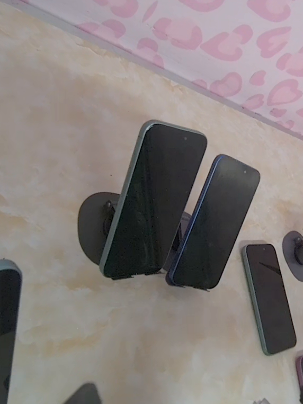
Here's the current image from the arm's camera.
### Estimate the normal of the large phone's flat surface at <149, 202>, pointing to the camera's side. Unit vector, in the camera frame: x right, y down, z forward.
(0.48, 0.46, -0.74)

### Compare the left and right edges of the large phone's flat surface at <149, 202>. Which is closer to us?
left

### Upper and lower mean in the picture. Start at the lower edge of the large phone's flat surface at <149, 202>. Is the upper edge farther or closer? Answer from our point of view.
closer

